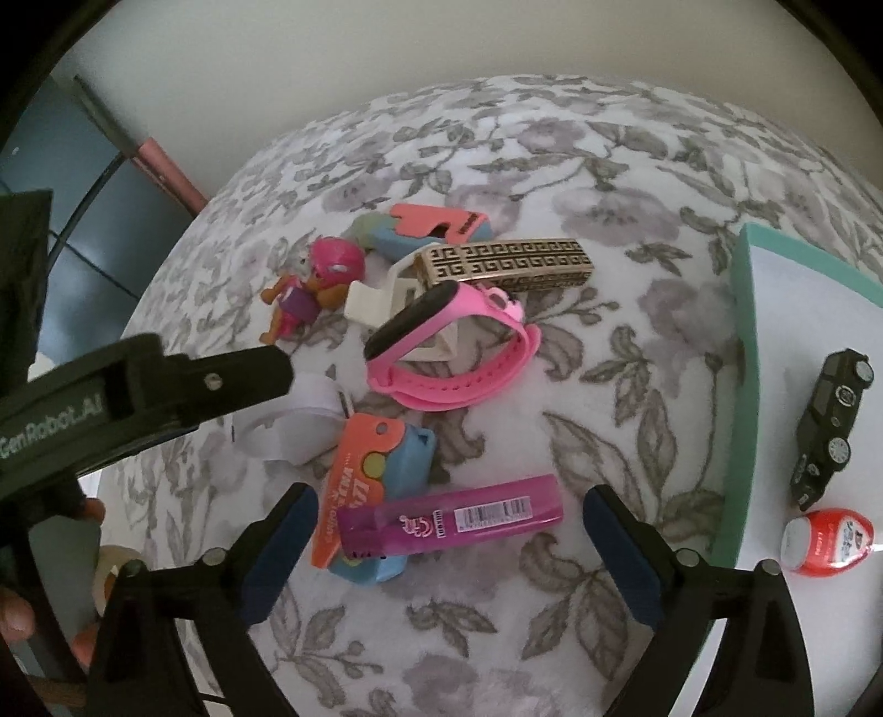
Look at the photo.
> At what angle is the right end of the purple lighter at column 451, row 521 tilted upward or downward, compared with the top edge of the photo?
Up by 11°.
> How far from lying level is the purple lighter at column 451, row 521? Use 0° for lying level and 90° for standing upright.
18°.
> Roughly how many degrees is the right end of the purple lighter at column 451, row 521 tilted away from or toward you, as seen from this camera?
0°.
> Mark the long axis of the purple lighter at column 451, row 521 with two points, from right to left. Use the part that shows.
column 560, row 495 and column 340, row 538
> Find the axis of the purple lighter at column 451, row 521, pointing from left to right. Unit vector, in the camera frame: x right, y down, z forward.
[0.98, -0.18, 0.06]
